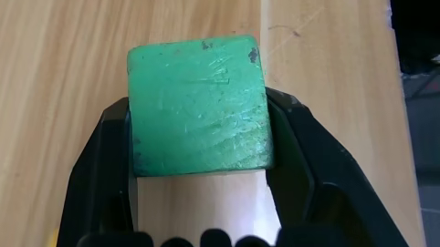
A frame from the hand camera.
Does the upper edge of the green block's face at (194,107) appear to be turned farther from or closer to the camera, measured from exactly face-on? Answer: farther
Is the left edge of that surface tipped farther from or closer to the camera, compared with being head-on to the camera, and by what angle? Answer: closer by 2°
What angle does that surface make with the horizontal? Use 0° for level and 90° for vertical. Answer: 6°
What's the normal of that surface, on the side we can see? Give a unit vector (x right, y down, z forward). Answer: [0.09, -0.18, -0.98]
